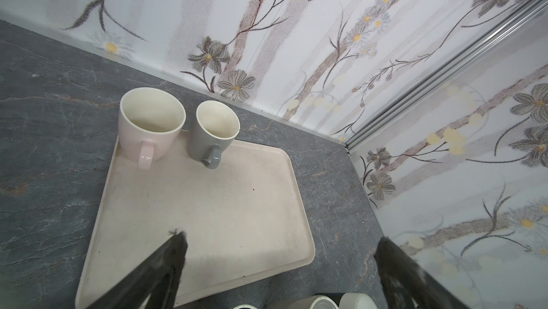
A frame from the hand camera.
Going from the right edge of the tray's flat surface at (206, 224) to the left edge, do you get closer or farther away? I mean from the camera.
closer
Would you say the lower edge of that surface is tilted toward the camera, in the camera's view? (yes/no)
yes
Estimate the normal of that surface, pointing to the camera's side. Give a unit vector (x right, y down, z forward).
x=0.57, y=-0.51, z=-0.65
